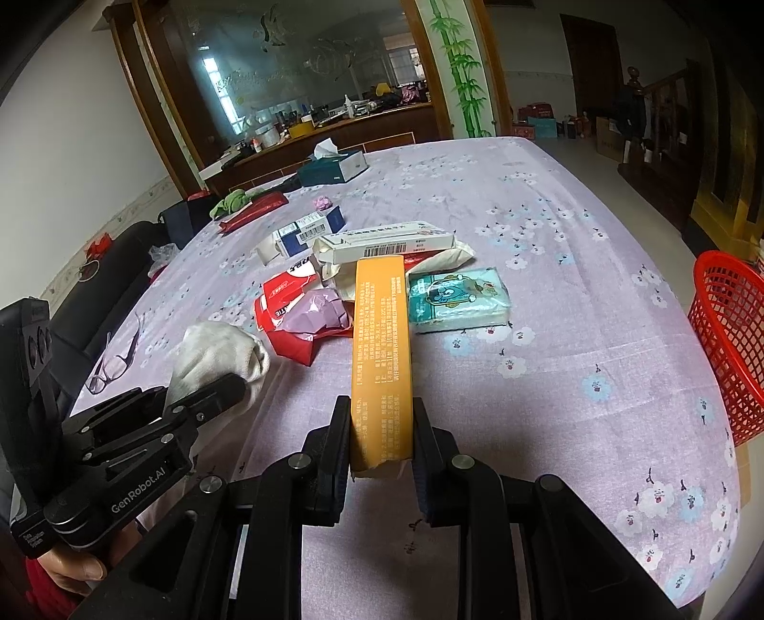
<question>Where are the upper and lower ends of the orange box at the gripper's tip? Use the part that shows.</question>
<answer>(382, 255) and (382, 473)</answer>
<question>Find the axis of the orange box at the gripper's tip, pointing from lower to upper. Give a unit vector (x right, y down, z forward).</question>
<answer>(0.00, -0.83, 0.56)</answer>
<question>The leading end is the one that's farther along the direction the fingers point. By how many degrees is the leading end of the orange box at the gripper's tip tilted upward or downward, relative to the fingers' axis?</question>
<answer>Up by 45 degrees.</answer>
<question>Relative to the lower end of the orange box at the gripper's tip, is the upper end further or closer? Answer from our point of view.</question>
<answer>Further.</answer>
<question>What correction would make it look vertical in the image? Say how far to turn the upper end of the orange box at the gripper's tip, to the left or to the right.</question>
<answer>0 degrees.</answer>
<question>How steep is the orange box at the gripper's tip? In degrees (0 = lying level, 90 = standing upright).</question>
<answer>13 degrees.</answer>
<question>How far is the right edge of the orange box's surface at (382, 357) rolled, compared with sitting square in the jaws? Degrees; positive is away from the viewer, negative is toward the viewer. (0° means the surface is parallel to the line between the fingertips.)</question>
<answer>-9</answer>
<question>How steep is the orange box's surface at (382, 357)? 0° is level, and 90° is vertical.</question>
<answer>15 degrees.</answer>
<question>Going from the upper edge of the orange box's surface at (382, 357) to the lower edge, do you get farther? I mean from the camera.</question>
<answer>No.</answer>
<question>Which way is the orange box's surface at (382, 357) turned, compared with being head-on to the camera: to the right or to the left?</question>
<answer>Left.</answer>
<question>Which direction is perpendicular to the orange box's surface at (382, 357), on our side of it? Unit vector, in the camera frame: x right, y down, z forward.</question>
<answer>(-0.14, -0.56, -0.82)</answer>
